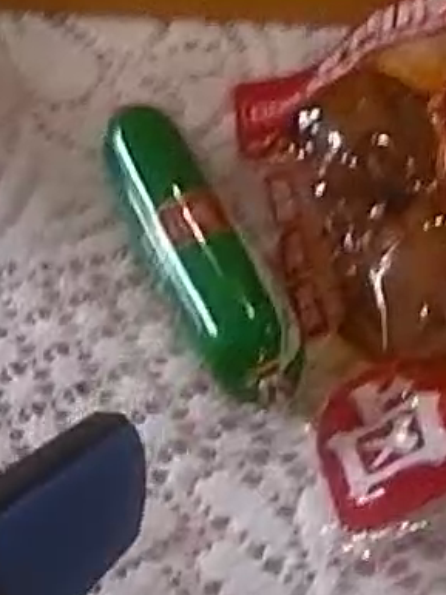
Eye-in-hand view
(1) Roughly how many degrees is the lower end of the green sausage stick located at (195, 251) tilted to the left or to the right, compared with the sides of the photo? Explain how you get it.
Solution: Ends: lower (272, 392); upper (122, 108)
Result: 28 degrees to the right
